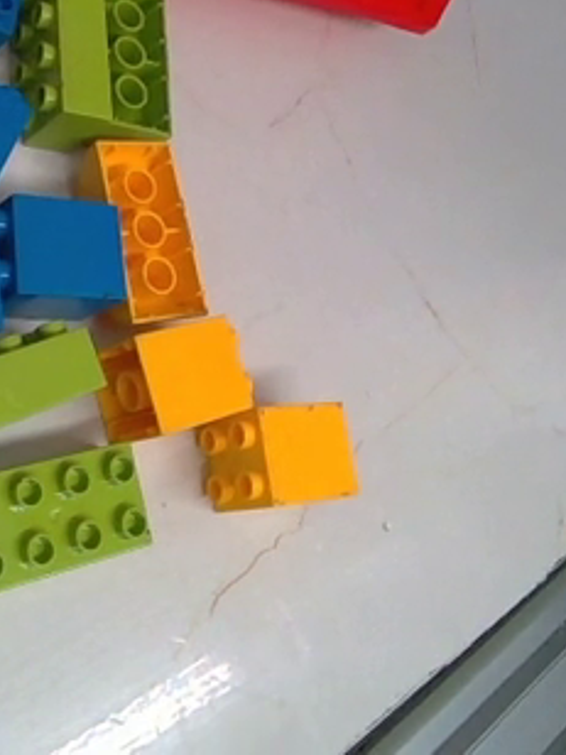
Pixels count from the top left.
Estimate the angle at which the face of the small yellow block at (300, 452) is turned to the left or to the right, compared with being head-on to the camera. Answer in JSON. {"direction": "right", "degrees": 41}
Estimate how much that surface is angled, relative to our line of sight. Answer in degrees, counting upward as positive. 9
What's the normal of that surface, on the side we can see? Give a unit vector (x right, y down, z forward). (0.64, -0.17, -0.75)
